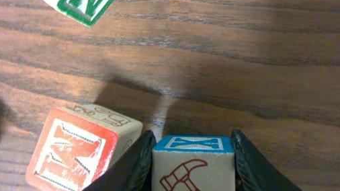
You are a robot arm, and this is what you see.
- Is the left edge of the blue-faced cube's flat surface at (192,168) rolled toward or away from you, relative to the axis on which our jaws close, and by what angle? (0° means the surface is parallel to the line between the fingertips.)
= 0°.
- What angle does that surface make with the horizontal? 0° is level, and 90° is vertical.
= 6°.
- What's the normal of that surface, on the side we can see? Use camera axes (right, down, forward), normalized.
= [-0.09, -0.01, -1.00]
